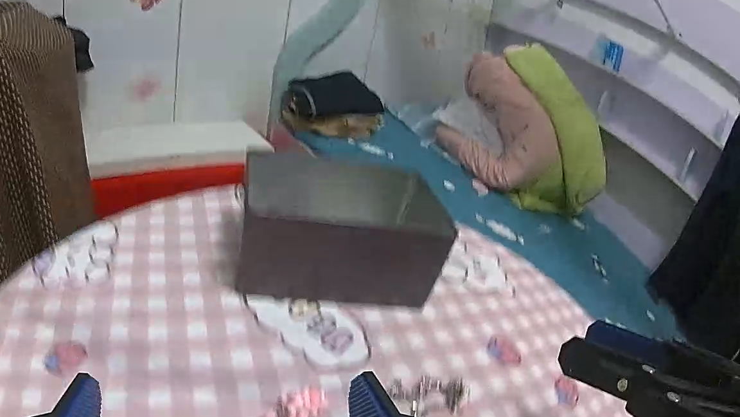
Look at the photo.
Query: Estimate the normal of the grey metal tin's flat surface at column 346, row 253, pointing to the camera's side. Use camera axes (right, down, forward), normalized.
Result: [0.23, 0.52, -0.82]
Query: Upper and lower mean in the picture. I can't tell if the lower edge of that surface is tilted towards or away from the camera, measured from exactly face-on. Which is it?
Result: away from the camera
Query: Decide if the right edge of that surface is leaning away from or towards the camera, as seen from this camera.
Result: away from the camera
